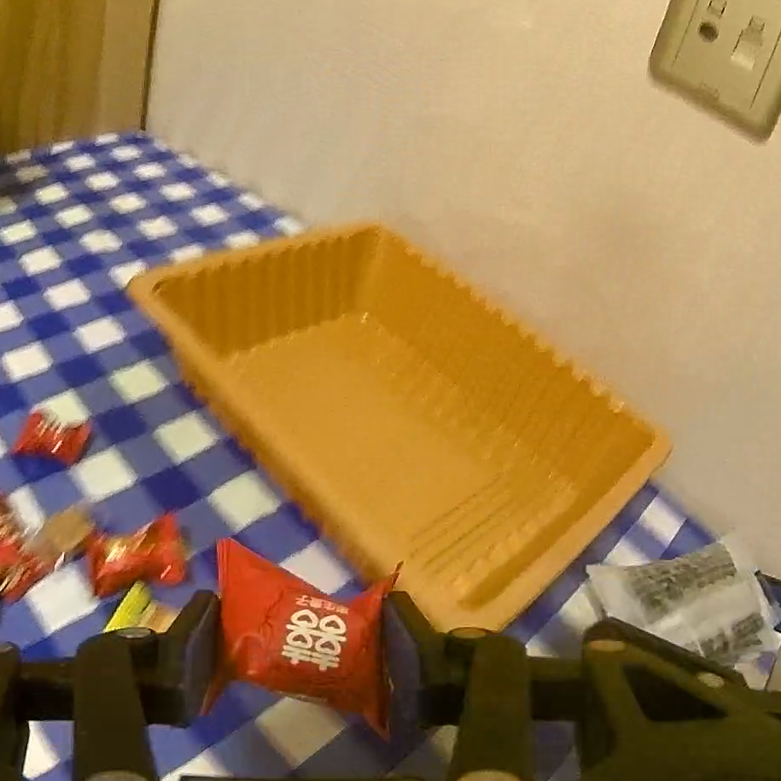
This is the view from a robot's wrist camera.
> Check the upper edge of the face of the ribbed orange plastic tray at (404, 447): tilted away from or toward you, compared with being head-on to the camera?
Away
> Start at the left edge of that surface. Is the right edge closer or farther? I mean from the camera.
Farther
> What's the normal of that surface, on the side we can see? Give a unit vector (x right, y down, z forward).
[0.25, -0.73, -0.64]
